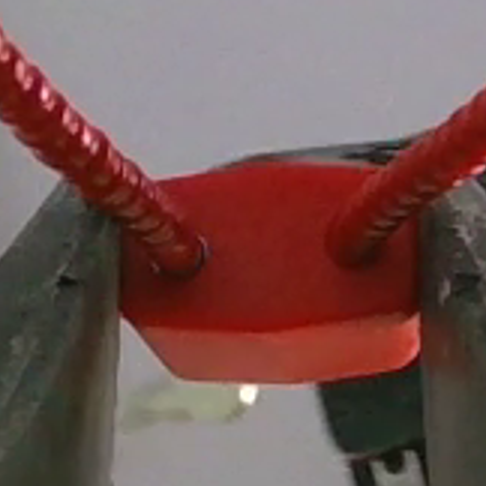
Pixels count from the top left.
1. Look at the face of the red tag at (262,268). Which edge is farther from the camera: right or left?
left
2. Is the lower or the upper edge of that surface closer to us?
lower
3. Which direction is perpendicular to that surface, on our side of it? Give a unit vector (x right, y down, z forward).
[-0.17, -0.37, -0.91]
